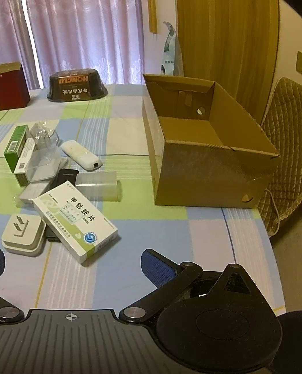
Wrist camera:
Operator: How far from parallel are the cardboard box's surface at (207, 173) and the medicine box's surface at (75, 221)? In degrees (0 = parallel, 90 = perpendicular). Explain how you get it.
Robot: Normal (right, down, forward): x=0.06, y=0.71, z=-0.71
Other normal: x=0.30, y=-0.67, z=-0.68
Result: 89°
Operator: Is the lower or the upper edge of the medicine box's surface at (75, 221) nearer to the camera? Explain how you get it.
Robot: Normal (right, down, forward): x=0.30, y=-0.67, z=-0.68
Result: the lower edge
